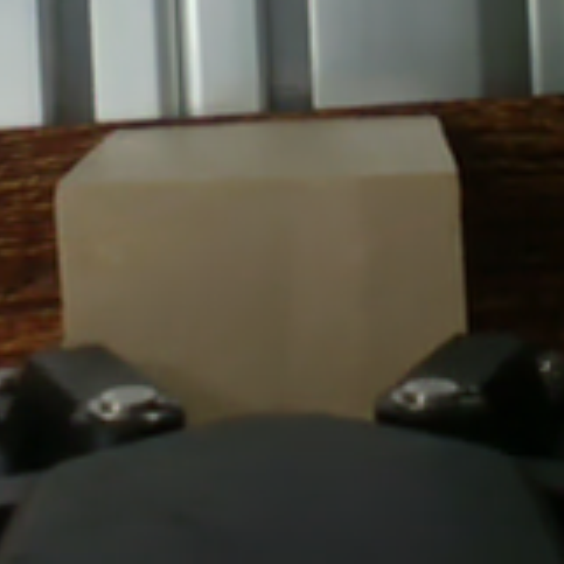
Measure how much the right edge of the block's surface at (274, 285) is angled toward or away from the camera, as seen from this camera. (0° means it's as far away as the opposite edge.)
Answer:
toward the camera by 1 deg
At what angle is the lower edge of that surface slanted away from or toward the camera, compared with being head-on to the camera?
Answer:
away from the camera by 10 deg
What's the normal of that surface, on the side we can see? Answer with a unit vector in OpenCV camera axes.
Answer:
(-0.02, 0.18, -0.98)
